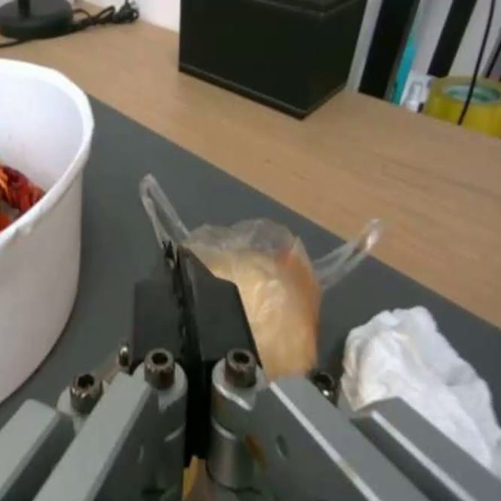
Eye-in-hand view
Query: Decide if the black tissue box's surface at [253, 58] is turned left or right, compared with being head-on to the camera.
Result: Left
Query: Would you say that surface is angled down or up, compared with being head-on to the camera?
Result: Down
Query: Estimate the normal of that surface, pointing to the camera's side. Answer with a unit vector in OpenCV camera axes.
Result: x=-0.55, y=0.53, z=-0.65
